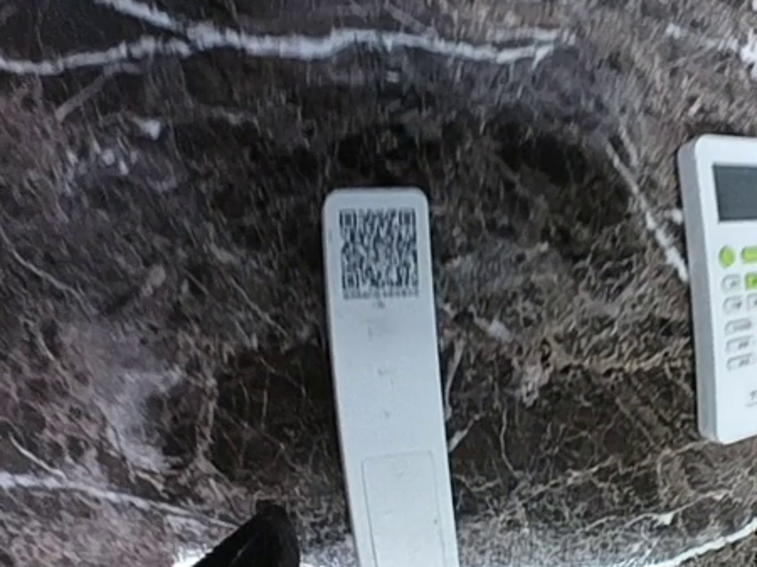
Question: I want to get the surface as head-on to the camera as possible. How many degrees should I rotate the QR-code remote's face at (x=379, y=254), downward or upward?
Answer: Turn it 4° down

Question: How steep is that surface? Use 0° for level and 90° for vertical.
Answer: 0°

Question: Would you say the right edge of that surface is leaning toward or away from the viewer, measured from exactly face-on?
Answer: Away

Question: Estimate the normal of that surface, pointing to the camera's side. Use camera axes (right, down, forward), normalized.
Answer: x=0.14, y=-0.02, z=-0.99

